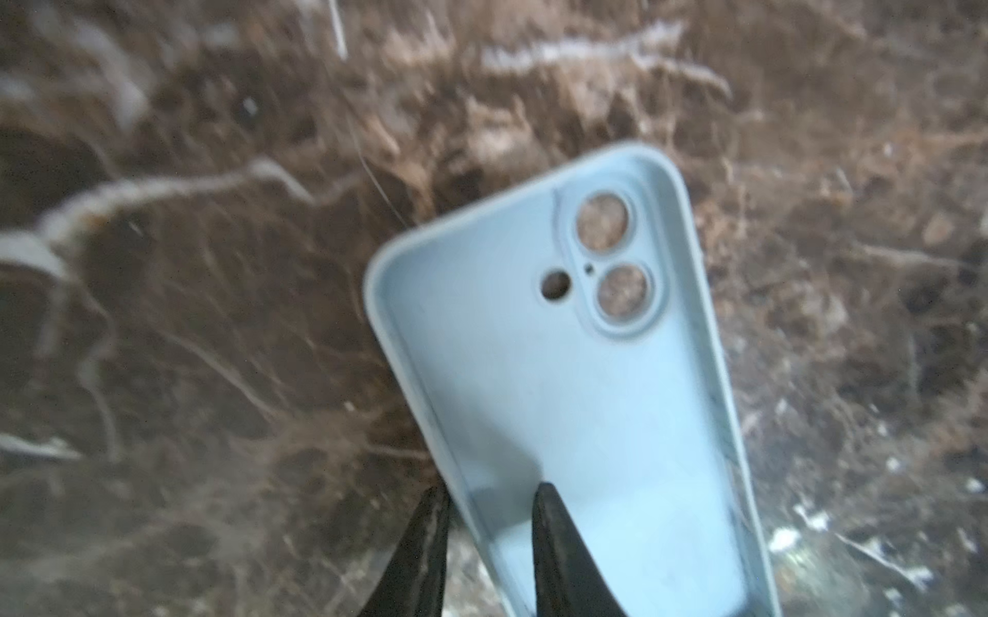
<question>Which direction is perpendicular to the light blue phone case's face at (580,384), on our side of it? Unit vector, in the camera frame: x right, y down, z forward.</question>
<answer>x=0.08, y=0.18, z=-0.98</answer>
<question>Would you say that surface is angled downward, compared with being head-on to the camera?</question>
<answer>yes</answer>
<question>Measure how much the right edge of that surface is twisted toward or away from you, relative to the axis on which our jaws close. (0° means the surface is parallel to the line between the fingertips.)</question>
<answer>away by 3 deg</answer>
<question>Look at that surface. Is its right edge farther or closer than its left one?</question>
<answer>farther</answer>
